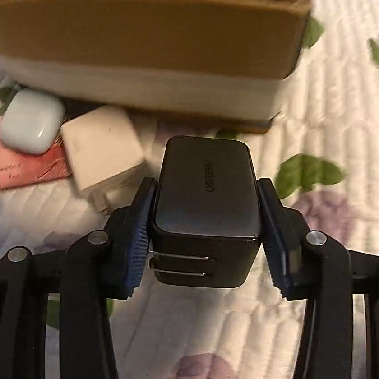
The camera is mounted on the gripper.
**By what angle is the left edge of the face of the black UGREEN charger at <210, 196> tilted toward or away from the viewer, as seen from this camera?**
toward the viewer by 3 degrees

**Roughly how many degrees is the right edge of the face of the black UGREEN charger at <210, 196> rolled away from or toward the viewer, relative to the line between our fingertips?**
away from the viewer by 1 degree

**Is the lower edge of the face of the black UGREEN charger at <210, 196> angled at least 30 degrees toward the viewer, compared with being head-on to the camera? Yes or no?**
yes

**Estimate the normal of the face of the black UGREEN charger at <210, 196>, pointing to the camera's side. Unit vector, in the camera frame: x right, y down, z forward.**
[-0.01, -0.67, -0.74]

